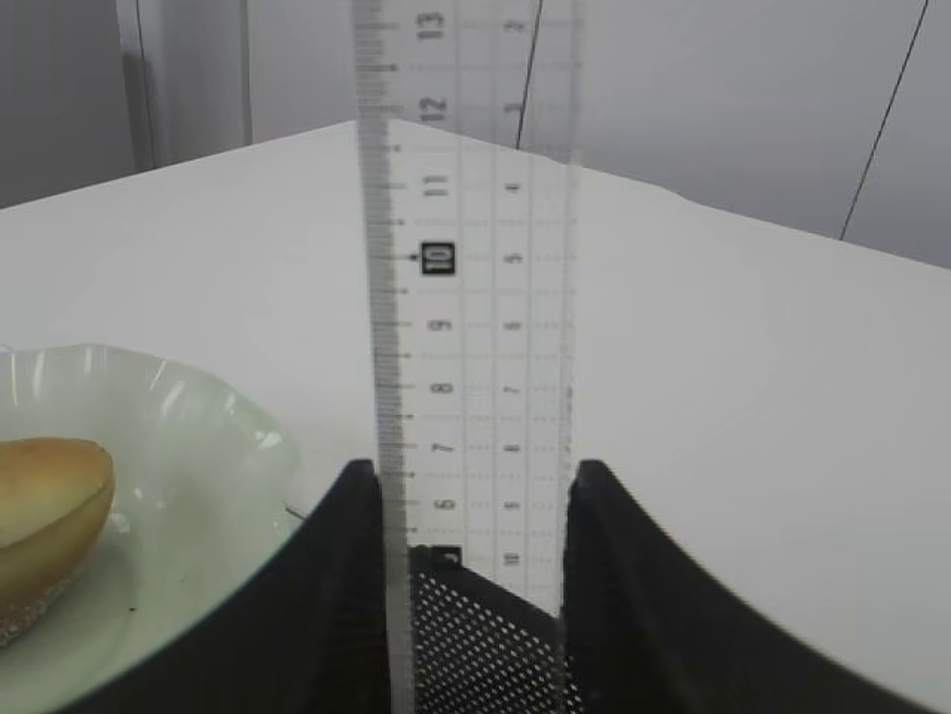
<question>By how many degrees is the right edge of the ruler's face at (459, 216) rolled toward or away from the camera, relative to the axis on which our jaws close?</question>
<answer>3 degrees toward the camera</answer>
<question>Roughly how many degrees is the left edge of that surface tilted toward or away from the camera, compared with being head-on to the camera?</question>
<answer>3 degrees away from the camera</answer>
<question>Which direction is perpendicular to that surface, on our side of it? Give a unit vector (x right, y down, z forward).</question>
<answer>x=-0.03, y=0.27, z=-0.96</answer>
